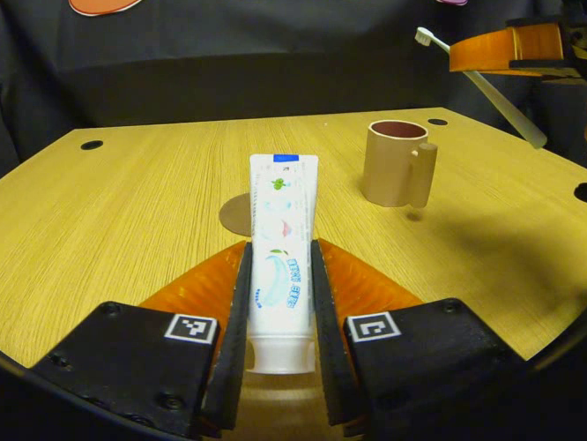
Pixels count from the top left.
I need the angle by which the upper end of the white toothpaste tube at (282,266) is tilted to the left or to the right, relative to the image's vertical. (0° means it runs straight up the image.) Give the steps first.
Ends: upper (286,154); lower (278,374)
Result: to the right by 2 degrees
